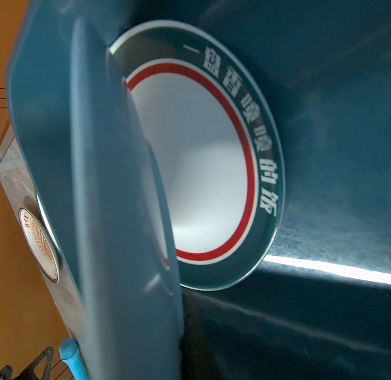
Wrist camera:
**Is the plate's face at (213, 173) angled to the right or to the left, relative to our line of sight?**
to the left

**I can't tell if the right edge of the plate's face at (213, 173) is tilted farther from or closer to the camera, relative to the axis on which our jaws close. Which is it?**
closer to the camera

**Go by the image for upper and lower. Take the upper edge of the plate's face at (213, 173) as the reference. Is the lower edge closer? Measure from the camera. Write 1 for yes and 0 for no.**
0

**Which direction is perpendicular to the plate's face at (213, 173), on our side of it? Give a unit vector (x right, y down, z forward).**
(-0.57, 0.32, -0.75)

